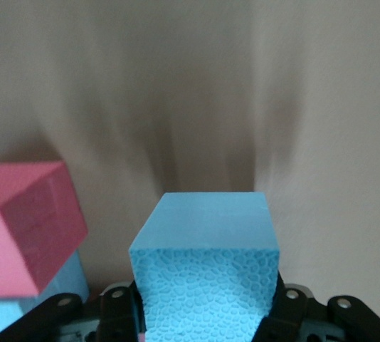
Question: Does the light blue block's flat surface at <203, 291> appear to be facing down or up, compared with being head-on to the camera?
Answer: Down

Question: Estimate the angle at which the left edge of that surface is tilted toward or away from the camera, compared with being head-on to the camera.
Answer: 5 degrees away

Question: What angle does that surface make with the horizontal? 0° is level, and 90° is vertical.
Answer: 4 degrees

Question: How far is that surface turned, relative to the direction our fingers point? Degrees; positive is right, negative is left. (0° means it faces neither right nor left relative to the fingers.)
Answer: 0

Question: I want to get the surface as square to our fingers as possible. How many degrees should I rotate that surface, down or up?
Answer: Turn it 15 degrees up

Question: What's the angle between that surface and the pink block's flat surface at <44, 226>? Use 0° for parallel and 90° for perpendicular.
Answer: 87 degrees

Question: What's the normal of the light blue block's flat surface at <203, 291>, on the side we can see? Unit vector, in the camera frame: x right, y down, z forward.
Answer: (-0.12, 0.33, -0.93)

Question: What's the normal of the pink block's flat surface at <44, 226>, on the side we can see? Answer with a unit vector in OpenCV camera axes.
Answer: (0.98, -0.07, -0.21)

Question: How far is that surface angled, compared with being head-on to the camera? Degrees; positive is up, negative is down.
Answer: 1

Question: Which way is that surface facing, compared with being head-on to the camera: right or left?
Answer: Right

